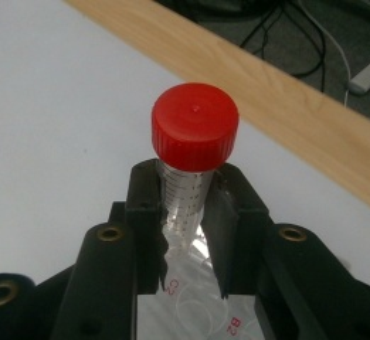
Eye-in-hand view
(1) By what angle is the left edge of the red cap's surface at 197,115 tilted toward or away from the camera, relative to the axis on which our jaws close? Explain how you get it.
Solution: Normal (right, down, forward): [0.04, -0.51, -0.86]
Line between the fingertips: [0.99, 0.01, 0.11]
Result: Away by 3°
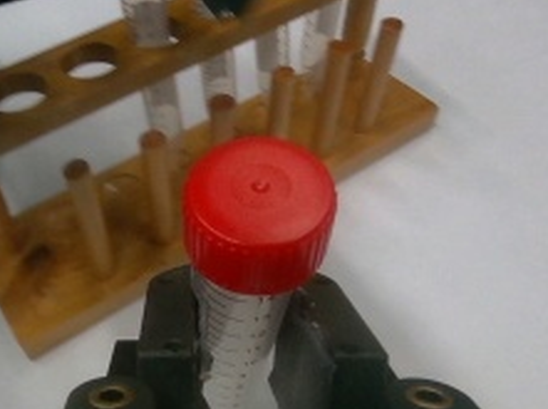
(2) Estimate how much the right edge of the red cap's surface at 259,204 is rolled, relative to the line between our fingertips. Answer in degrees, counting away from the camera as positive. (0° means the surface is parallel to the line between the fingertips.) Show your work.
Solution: Normal (right, down, forward): [0.10, -0.50, -0.86]
Line between the fingertips: [0.99, 0.02, 0.17]
Result: -3
